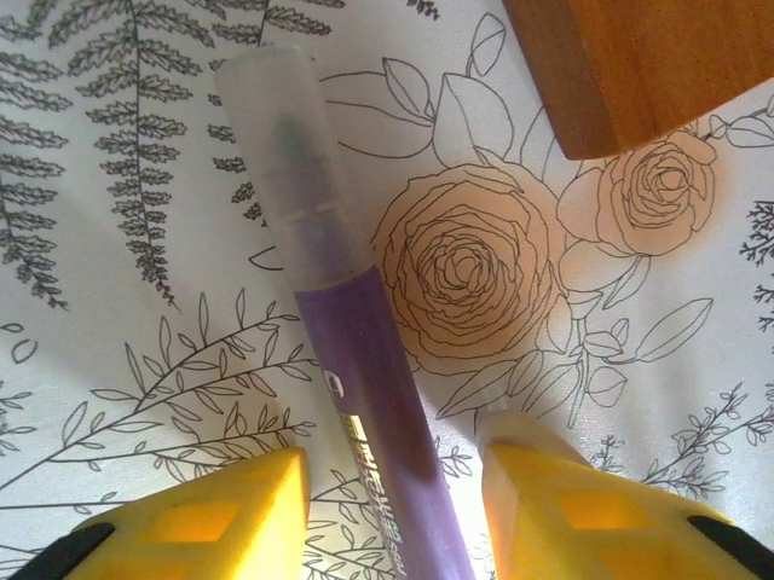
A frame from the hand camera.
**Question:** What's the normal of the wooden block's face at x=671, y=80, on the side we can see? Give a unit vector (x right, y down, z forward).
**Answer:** (0.06, 0.07, -1.00)

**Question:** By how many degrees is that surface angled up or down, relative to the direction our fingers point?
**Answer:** 21 degrees up.

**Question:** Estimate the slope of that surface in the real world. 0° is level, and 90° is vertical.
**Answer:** 10 degrees.

